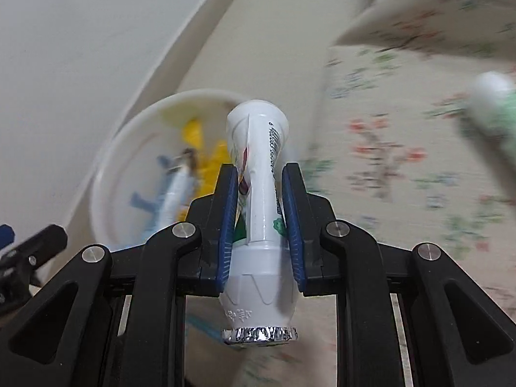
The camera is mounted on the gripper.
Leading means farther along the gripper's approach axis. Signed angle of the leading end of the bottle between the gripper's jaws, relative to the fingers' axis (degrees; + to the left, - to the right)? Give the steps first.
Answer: Ends: upper (256, 100); lower (263, 344)
Axis, lower to upper (right, down, forward): (-0.02, -0.83, 0.56)
Fingers: (0.00, -0.55, 0.84)
Result: 2
